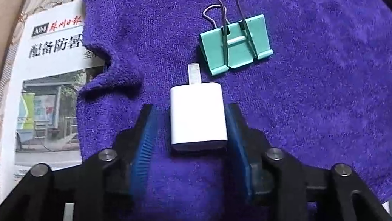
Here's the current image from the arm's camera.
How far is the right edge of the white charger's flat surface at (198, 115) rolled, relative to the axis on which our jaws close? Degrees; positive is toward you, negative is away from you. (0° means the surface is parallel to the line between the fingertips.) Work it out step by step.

Normal (right, down, forward): x=-0.03, y=-0.34, z=-0.94
Line between the fingertips: x=1.00, y=0.00, z=0.04
Result: 4

